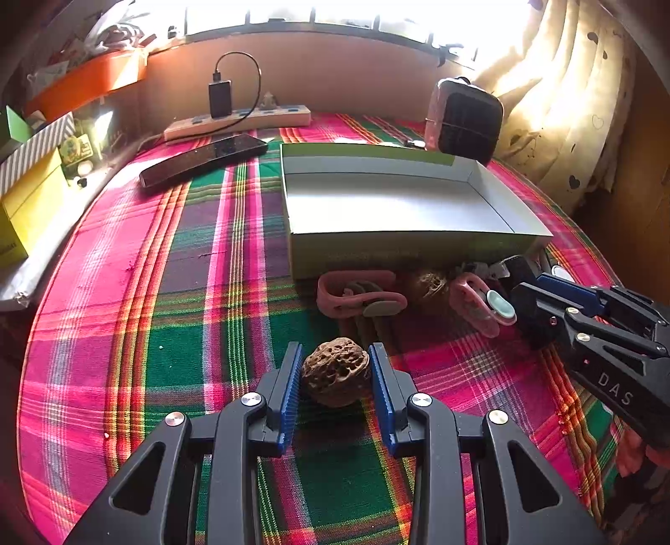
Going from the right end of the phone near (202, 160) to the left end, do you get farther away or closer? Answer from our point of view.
closer
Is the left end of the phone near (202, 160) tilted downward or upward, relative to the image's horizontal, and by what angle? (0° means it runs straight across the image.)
down by 19°
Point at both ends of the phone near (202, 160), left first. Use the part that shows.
(141, 185) and (266, 141)
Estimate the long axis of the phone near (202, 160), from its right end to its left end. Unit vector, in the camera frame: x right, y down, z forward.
(-0.75, 0.43, -0.51)
